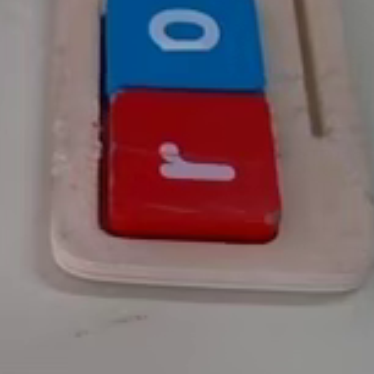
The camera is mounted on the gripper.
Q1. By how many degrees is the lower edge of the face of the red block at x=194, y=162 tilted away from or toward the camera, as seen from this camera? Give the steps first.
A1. Normal (right, down, forward): x=0.14, y=-0.59, z=-0.79
Result: toward by 38 degrees

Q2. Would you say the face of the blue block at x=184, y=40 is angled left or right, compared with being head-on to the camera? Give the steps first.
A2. Normal (right, down, forward): x=0.13, y=-0.58, z=-0.80
Result: right

